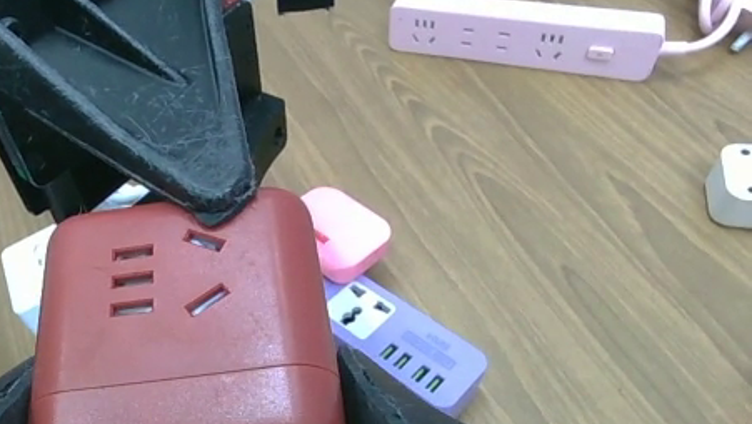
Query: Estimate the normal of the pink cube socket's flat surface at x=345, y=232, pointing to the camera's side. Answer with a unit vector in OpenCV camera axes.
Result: x=0.11, y=-0.71, z=-0.70
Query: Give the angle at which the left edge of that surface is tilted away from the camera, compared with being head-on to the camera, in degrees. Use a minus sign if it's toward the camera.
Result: -7
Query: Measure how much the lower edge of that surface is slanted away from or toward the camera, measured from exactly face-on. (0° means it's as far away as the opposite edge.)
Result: 43° toward
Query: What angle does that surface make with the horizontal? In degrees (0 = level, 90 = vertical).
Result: 9°
